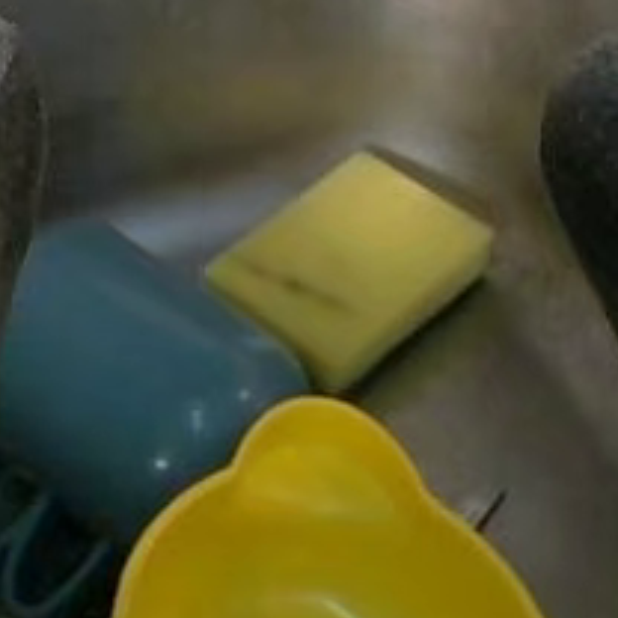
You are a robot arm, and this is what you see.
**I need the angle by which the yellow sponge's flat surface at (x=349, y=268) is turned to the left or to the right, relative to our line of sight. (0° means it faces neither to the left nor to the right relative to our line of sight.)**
right by 4°

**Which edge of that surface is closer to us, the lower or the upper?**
lower

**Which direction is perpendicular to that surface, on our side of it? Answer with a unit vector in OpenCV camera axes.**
x=0.04, y=-0.58, z=-0.82

